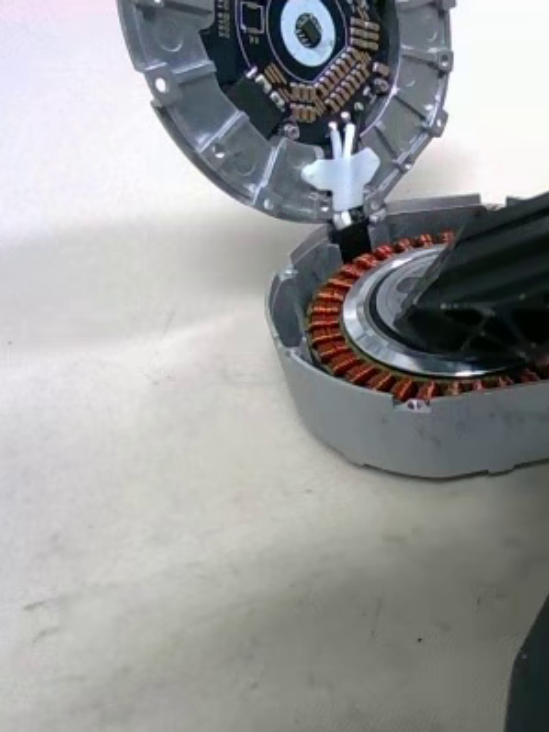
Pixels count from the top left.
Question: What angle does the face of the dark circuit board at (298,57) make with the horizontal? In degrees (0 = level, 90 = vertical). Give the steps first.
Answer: Normal (right, down, forward): x=0.53, y=0.29, z=-0.80
Up: x=-0.24, y=-0.76, z=-0.60
Result: 82 degrees

